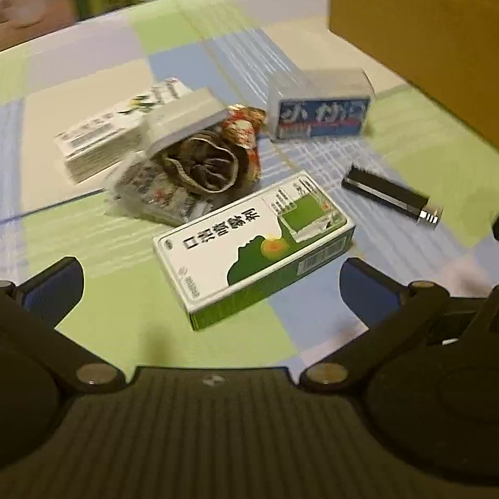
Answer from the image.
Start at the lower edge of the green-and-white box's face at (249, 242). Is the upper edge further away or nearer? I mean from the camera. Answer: Further away.
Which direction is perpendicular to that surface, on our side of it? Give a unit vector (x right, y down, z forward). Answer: (0.01, -0.51, -0.86)
